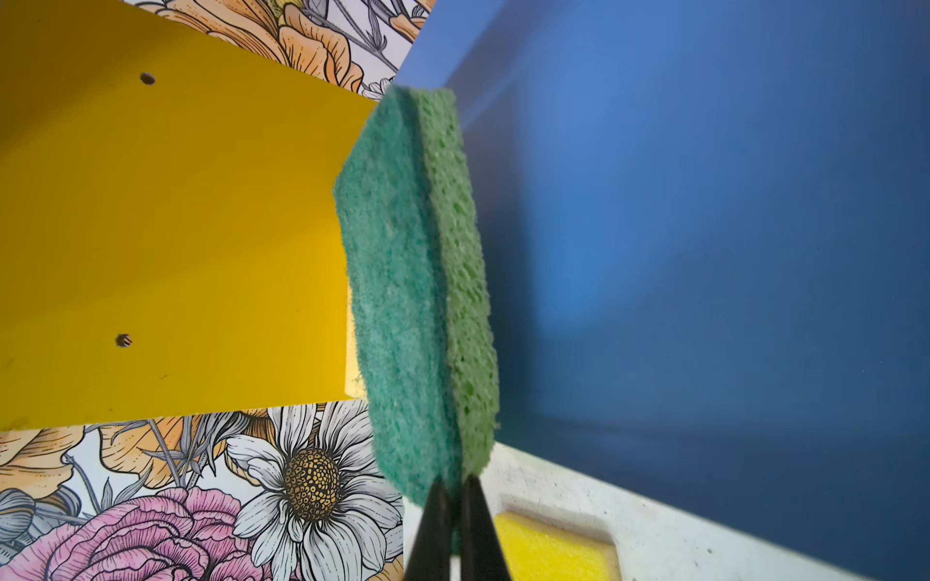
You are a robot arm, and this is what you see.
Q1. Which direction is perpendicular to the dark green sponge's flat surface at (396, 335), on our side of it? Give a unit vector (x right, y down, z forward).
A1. [-0.78, 0.05, -0.63]

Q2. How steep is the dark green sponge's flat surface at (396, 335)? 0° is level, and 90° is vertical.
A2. 9°

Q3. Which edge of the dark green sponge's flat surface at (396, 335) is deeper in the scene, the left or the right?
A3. The left edge

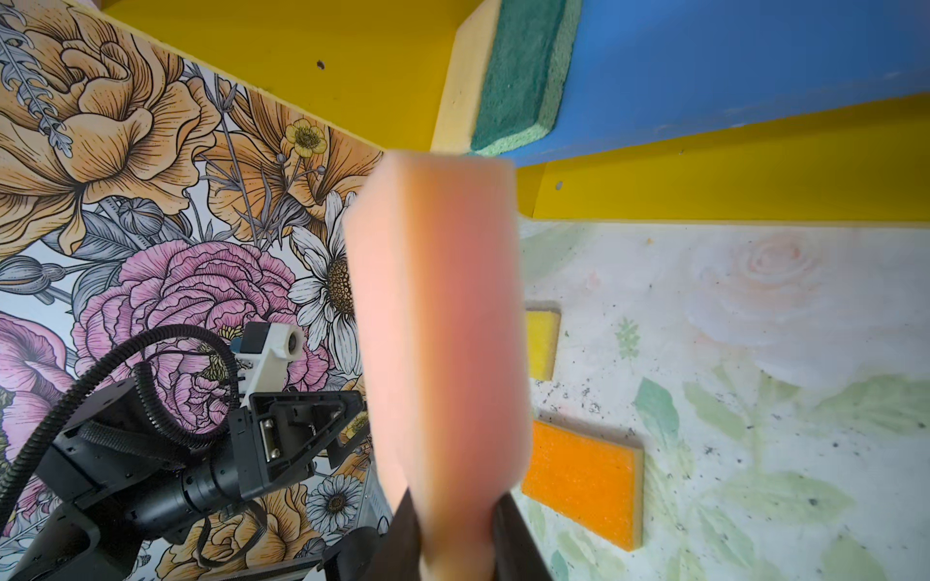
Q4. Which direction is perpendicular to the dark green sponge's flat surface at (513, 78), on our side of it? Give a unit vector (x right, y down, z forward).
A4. [-0.81, -0.20, -0.55]

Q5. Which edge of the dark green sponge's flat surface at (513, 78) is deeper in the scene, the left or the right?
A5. The left edge

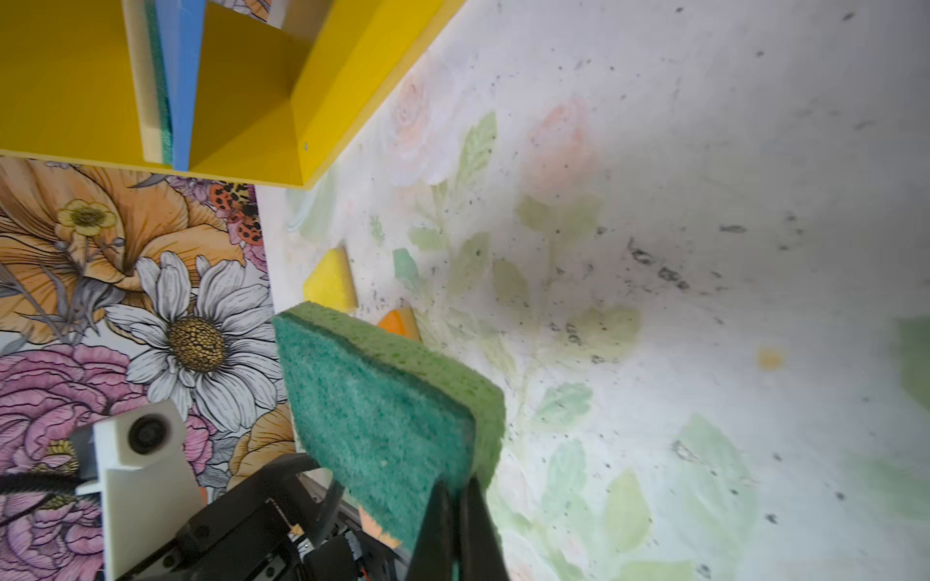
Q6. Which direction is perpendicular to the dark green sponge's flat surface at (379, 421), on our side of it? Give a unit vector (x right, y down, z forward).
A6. [-0.65, 0.22, -0.73]

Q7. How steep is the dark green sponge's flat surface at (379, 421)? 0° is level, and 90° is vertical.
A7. 9°

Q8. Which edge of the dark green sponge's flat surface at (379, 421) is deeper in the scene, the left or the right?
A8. The left edge

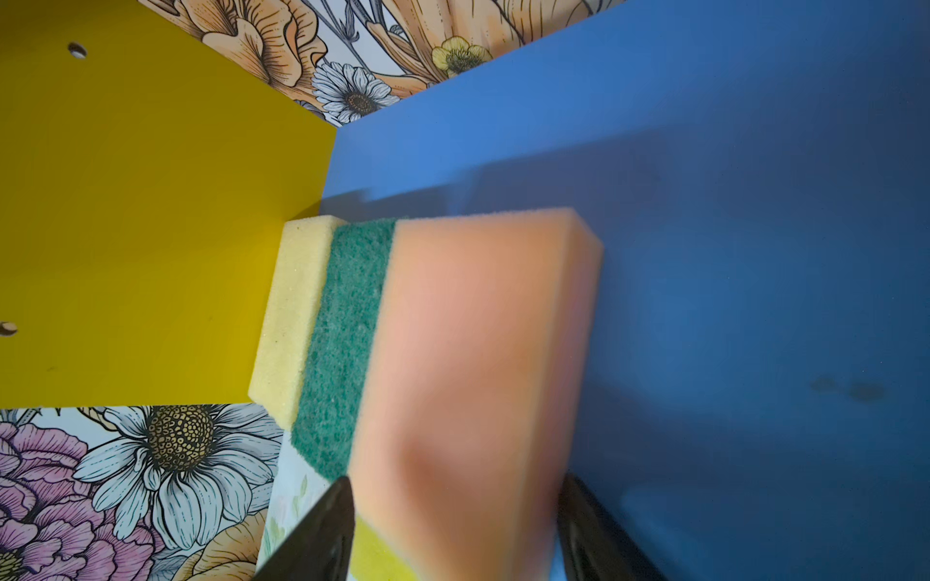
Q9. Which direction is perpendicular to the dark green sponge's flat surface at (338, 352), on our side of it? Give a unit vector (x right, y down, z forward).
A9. [-0.64, -0.20, -0.74]

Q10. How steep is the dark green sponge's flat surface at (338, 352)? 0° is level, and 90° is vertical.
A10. 0°

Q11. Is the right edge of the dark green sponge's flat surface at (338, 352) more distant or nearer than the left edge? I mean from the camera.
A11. Nearer

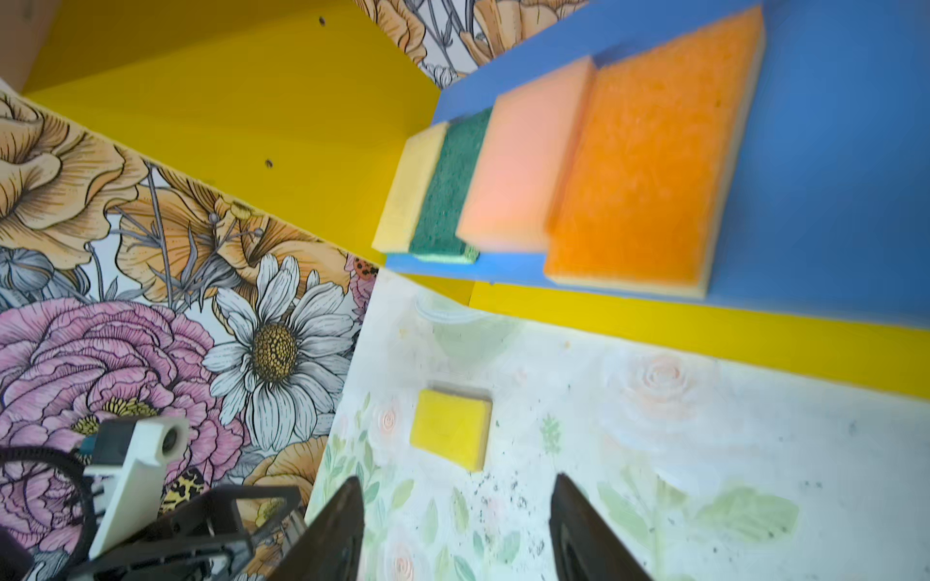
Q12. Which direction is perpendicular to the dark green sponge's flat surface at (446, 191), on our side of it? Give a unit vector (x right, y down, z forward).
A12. [-0.68, -0.31, -0.66]

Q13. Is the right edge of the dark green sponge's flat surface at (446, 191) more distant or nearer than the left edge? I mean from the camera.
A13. Nearer

